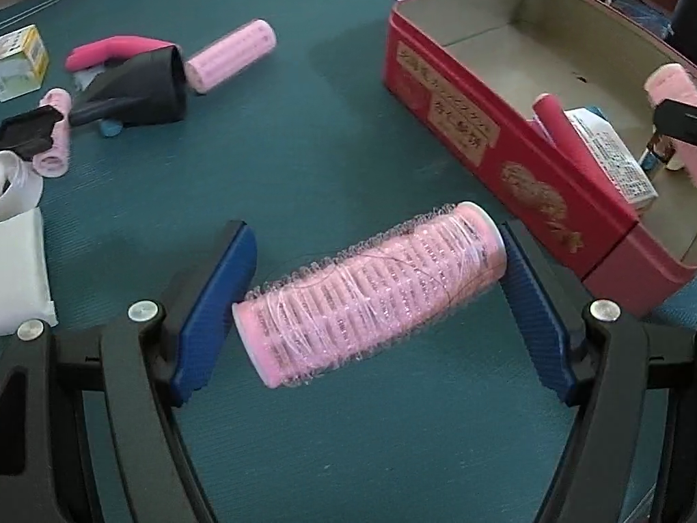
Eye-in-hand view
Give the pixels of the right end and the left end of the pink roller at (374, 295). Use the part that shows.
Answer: (495, 225) and (248, 354)
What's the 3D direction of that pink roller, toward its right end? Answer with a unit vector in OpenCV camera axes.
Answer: (0.88, -0.45, 0.15)
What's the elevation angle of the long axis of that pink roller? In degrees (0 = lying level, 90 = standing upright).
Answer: 2 degrees
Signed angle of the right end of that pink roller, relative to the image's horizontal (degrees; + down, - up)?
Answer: -28
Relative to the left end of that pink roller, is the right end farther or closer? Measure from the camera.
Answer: farther
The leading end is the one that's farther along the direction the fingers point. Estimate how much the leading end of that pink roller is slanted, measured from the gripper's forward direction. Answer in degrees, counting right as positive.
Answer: 64
